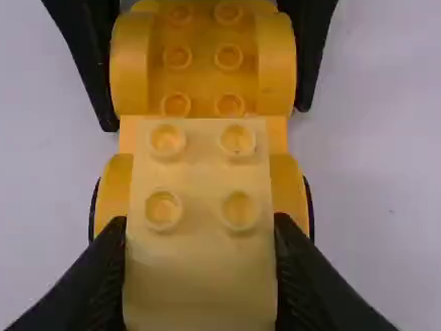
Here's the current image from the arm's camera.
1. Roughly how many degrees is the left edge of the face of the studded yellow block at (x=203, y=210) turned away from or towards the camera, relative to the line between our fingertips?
towards the camera by 1°
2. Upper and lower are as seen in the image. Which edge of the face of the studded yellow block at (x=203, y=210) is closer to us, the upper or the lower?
the lower edge
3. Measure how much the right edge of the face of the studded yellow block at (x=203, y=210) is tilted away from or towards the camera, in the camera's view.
0°
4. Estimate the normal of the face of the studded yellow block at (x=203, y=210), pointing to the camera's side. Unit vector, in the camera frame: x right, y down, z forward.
x=0.05, y=-0.34, z=-0.94
